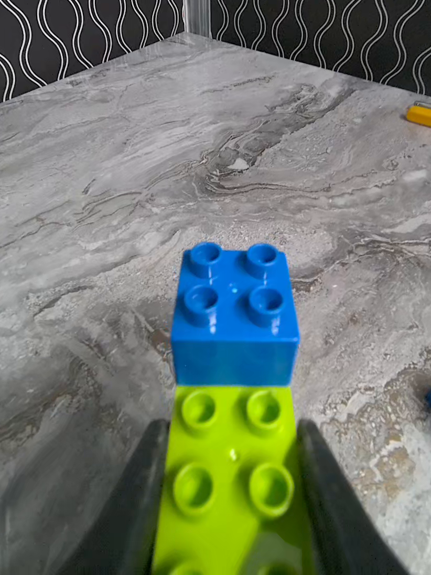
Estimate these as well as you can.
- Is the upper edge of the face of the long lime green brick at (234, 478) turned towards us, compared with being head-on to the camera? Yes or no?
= No.
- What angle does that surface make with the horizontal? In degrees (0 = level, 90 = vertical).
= 8°.
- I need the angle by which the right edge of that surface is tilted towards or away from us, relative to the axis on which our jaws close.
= Away by 3°.
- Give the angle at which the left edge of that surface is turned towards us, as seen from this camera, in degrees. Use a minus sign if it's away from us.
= 3
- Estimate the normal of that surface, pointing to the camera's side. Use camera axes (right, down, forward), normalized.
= (0.01, -0.74, -0.67)
